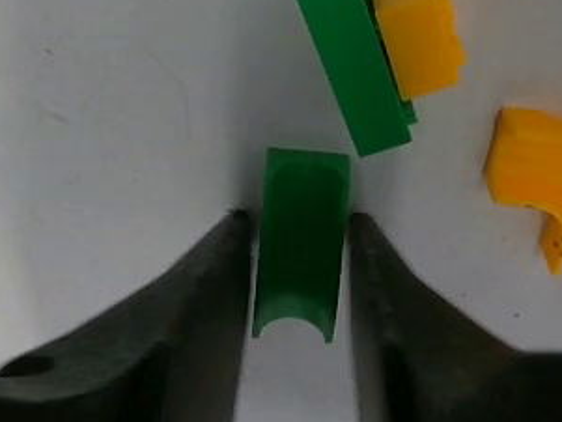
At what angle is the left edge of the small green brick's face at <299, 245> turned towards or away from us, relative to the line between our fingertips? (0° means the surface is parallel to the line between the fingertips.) 0°.
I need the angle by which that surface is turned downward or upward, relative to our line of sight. Downward by 25°.
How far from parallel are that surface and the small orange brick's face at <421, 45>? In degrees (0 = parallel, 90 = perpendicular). 8°.
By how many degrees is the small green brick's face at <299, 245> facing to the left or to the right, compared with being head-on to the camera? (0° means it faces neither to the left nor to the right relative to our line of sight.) To the left by 2°.
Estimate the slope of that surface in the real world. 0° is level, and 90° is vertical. 14°.
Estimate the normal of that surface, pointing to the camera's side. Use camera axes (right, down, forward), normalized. [-0.06, 0.38, -0.92]
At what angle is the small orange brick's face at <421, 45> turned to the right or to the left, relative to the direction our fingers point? To the right by 7°.
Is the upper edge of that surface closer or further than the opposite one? Closer.
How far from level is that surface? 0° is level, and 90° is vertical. 10°.
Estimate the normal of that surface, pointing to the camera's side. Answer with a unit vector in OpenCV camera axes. [0.05, 0.47, -0.88]
